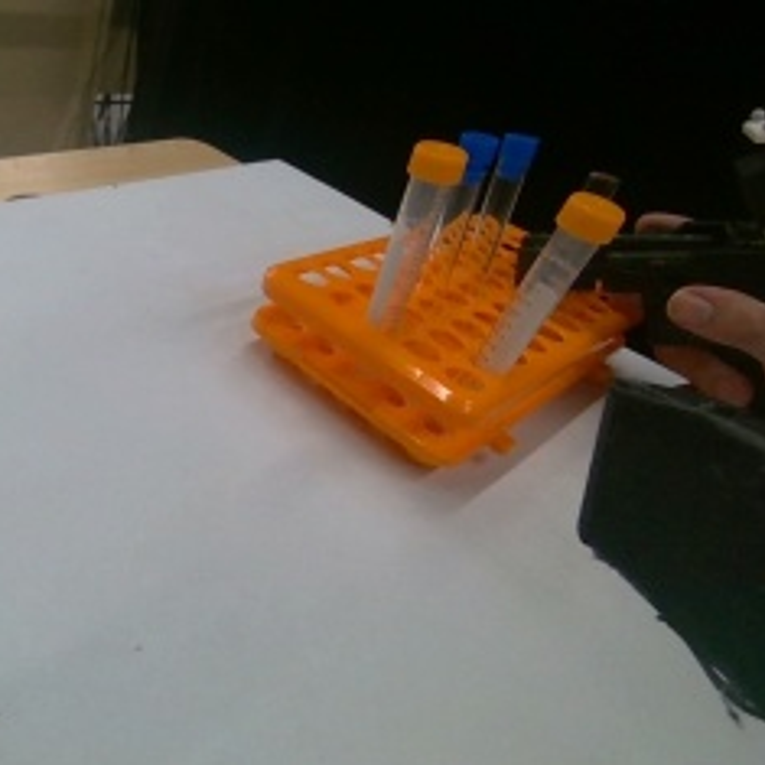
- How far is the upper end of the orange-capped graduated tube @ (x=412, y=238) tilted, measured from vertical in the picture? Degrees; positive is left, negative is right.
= -19
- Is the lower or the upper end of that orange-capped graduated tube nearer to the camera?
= upper
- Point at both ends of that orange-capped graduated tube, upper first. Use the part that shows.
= (x=445, y=141) and (x=381, y=328)
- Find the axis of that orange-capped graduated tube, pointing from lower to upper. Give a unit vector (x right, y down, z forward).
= (0.28, -0.80, -0.54)
